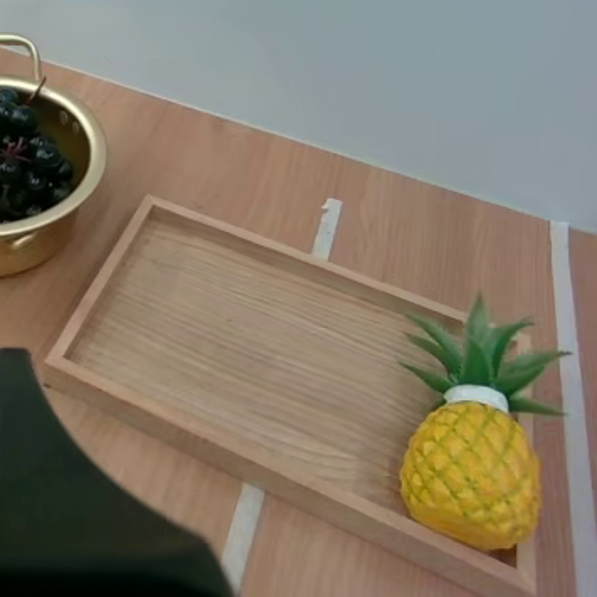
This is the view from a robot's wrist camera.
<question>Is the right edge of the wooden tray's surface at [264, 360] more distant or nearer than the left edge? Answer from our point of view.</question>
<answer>more distant</answer>
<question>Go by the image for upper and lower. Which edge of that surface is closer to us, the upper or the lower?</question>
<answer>lower</answer>
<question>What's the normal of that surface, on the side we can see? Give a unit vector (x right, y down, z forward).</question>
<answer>(0.29, -0.59, -0.76)</answer>
